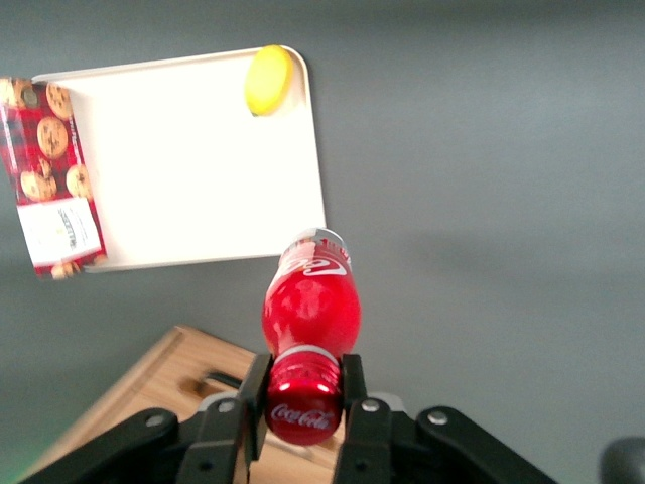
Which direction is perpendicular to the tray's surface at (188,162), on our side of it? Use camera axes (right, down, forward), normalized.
[-0.04, 0.25, -0.97]
